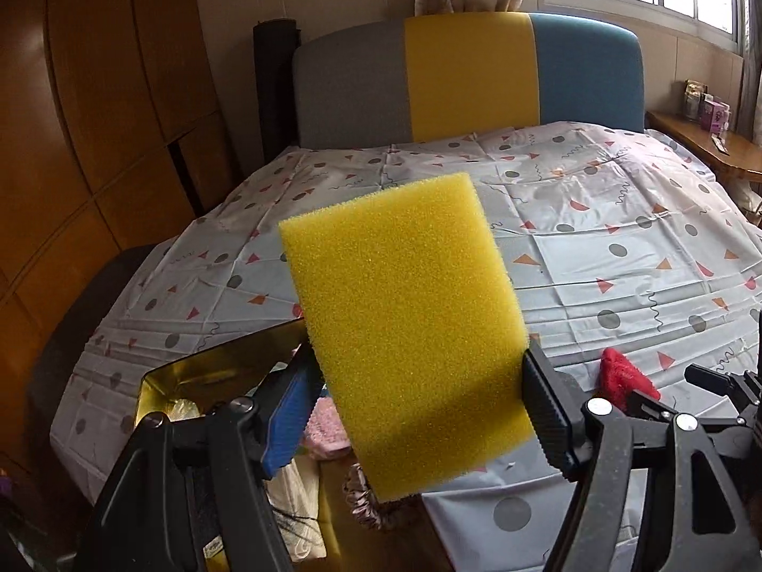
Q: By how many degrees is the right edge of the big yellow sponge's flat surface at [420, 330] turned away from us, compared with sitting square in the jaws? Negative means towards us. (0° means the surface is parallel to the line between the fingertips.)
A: 8
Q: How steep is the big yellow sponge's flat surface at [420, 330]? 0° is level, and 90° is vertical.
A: 48 deg
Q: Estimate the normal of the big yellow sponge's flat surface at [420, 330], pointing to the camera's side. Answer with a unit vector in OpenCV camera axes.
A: x=0.03, y=0.00, z=-1.00
